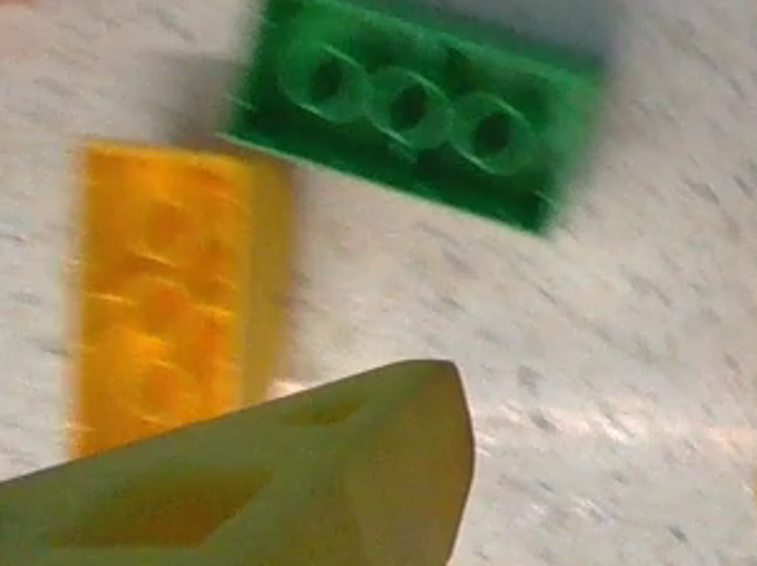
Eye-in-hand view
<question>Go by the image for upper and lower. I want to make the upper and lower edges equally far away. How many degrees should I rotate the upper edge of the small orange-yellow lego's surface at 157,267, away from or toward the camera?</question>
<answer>Turn it away from the camera by 22 degrees.</answer>
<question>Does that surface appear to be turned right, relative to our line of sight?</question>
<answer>No.</answer>
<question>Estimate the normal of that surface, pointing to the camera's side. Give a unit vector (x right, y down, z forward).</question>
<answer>[-0.34, 0.36, -0.87]</answer>
